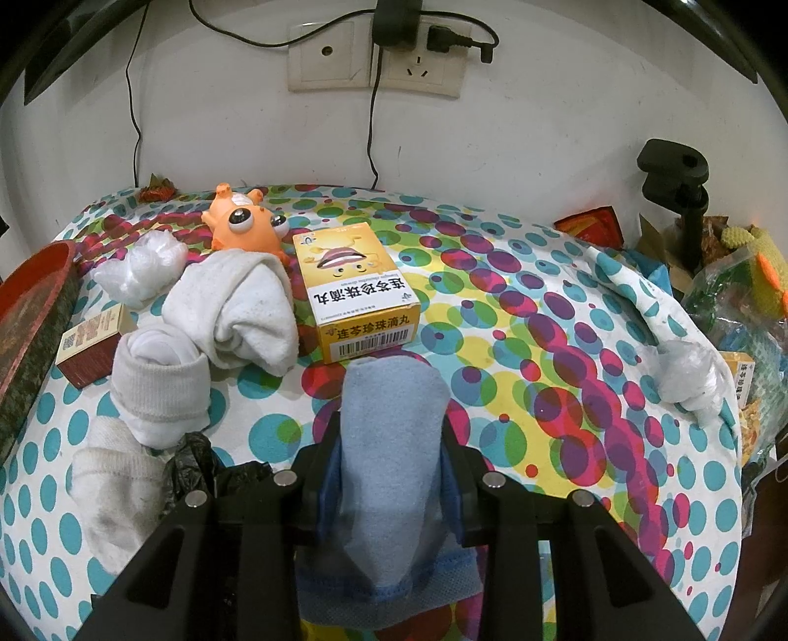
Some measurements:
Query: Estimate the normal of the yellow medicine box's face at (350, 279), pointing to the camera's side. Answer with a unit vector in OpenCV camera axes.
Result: (0.08, -0.69, -0.72)
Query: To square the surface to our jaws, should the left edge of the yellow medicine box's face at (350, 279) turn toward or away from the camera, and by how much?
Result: turn it 3 degrees away from the camera
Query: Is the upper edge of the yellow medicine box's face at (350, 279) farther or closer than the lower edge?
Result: farther
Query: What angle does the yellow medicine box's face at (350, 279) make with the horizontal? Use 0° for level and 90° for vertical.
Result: 0 degrees
